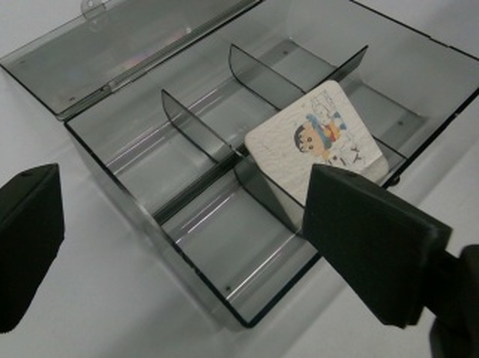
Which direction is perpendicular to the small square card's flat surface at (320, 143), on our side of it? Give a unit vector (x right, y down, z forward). [0.26, 0.04, -0.96]
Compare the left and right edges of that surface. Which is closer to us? Left.
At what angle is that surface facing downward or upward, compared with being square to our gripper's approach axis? Up by 15 deg.
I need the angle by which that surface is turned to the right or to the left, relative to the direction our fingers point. Right by 2 deg.
